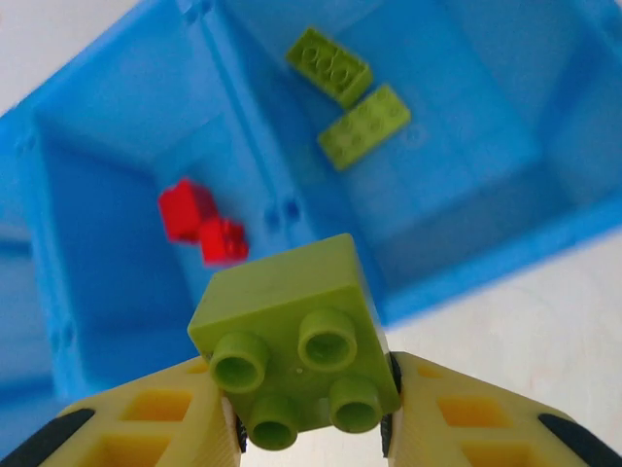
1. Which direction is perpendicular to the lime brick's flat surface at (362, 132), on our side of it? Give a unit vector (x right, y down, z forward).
[-0.28, -0.02, -0.96]
